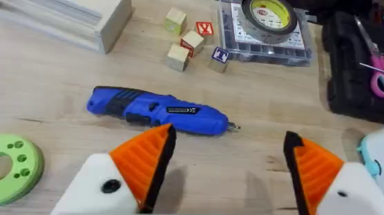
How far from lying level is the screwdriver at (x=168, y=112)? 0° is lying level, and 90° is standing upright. 2°
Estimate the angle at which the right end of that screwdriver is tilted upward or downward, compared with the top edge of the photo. downward by 12°
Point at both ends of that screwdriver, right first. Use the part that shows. (x=239, y=128) and (x=88, y=95)
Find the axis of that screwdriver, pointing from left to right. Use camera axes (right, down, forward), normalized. [0.98, 0.22, 0.01]
